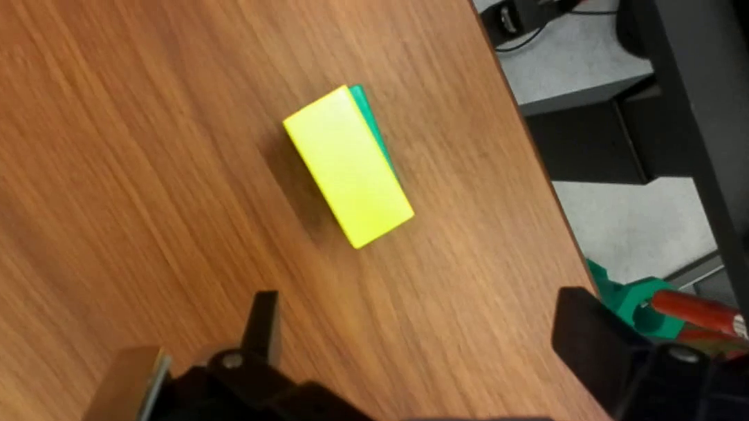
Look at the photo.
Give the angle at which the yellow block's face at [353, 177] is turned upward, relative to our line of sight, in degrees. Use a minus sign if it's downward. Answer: -2
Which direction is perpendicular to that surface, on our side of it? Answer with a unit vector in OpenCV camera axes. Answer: [0.17, 0.10, -0.98]
